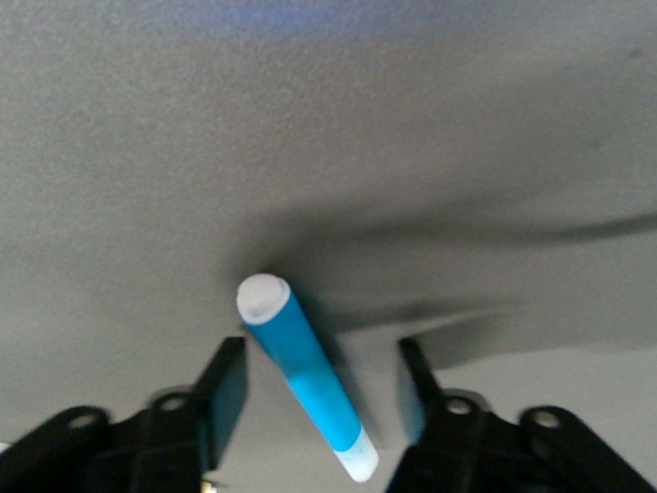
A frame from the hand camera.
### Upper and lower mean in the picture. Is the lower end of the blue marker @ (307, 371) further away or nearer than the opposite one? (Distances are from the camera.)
further away

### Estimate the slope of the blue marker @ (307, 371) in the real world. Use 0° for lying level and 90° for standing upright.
2°

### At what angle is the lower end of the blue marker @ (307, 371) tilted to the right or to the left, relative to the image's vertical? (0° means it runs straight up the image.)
30° right

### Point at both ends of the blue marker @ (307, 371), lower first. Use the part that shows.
(369, 479) and (253, 275)

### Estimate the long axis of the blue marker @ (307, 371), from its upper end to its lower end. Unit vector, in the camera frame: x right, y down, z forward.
(0.26, 0.67, 0.69)

